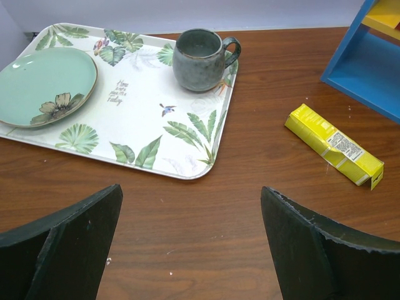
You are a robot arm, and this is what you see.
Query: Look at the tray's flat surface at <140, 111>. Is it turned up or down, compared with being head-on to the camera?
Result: up
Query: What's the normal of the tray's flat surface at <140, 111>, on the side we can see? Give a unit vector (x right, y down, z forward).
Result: [0.00, -0.49, -0.87]
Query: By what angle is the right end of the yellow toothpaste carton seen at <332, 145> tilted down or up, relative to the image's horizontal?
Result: down by 38 deg
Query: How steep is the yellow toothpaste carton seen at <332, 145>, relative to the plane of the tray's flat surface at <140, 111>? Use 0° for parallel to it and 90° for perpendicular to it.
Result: 1 deg
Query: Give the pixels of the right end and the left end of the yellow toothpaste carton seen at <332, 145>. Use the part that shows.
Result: <380, 182> and <291, 112>
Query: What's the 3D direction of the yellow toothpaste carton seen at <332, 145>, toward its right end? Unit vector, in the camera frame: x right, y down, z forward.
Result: [0.64, 0.66, -0.38]
